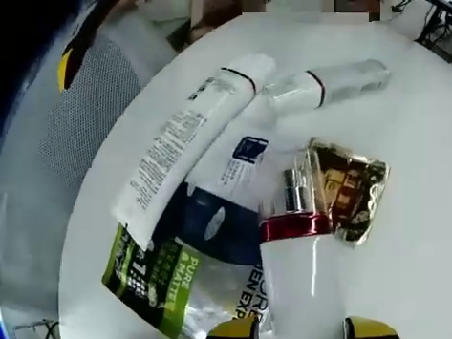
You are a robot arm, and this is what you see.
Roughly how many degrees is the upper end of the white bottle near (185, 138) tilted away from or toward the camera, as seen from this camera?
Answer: away from the camera by 6 degrees
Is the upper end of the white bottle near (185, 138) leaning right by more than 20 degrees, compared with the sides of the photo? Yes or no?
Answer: yes
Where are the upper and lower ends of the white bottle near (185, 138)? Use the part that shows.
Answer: (268, 55) and (129, 241)
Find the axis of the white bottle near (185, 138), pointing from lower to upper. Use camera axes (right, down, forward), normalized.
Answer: x=0.58, y=-0.81, z=0.08
